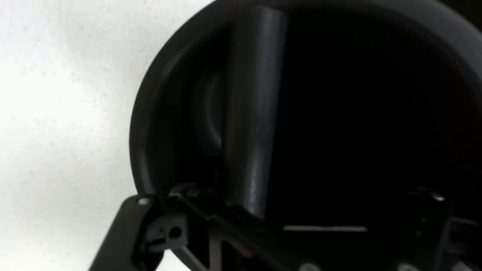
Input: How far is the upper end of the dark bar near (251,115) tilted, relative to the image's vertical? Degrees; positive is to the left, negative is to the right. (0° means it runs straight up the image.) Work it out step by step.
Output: Ends: upper (263,7); lower (239,216)
Result: -7
